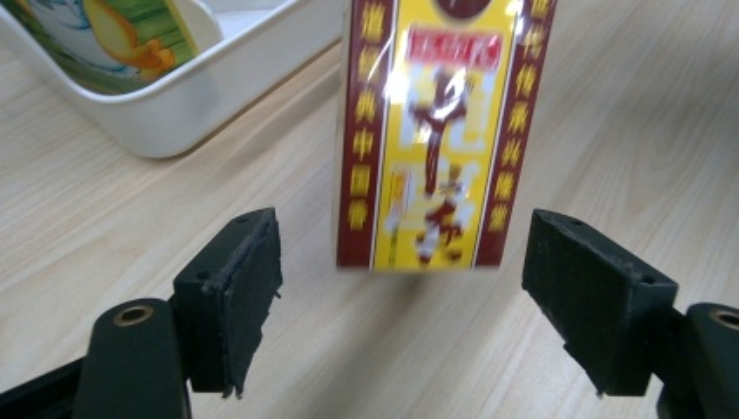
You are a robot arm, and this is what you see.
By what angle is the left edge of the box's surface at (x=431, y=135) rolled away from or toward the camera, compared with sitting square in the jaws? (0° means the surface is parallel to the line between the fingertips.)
Toward by 5°.
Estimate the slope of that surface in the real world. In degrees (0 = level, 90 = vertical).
45°.
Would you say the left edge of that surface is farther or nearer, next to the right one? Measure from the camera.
Nearer.
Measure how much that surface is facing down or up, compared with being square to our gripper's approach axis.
Up by 2°.
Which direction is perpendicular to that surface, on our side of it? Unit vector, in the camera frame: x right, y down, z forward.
[0.09, 0.27, -0.96]
